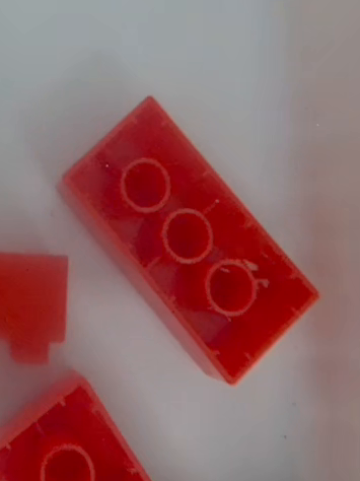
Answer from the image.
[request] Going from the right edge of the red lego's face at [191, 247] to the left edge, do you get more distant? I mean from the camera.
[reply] No
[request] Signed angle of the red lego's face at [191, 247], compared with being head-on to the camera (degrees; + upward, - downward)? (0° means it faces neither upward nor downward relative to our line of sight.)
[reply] -1
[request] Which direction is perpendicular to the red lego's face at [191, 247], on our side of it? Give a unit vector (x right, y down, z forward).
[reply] x=0.23, y=0.01, z=-0.97
